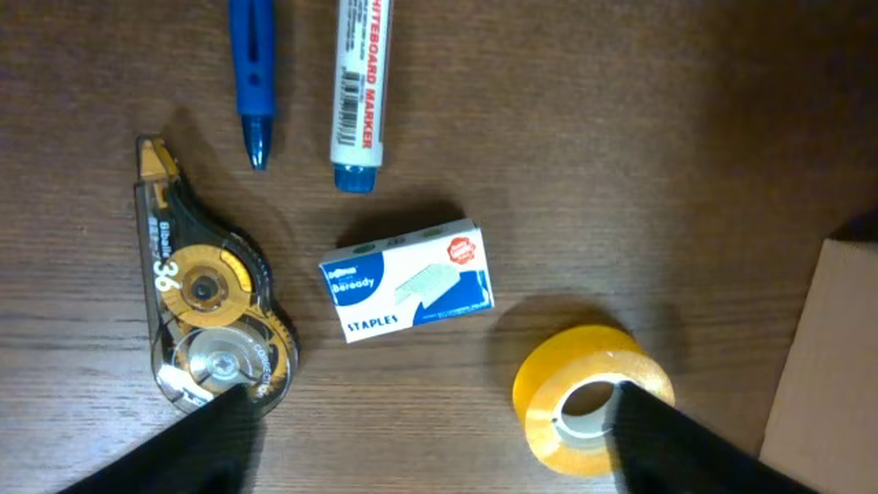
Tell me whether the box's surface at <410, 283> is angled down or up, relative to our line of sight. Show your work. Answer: Normal (right, down, forward): (0.07, 0.34, -0.94)
Result: down
